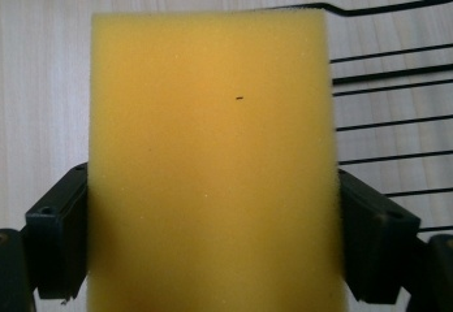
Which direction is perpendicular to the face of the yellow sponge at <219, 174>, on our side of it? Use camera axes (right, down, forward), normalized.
(0.16, -0.07, -0.98)
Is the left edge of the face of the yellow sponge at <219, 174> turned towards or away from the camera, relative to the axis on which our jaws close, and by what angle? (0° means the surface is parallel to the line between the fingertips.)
away by 1 degree
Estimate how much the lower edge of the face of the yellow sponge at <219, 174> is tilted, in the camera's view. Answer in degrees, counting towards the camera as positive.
0
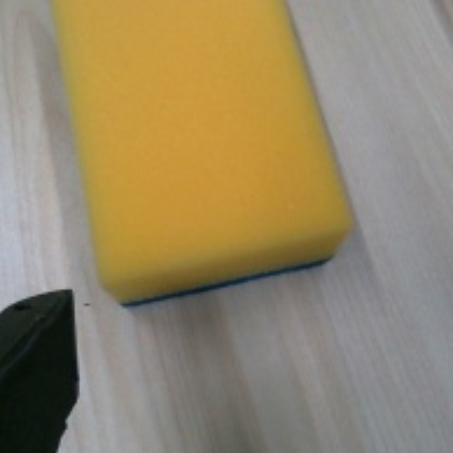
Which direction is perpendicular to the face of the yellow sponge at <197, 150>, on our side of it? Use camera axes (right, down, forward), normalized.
(0.01, -0.31, -0.95)
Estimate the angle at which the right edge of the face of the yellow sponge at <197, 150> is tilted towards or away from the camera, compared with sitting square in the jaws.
towards by 1 degree
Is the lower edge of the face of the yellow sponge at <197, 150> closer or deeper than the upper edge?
closer
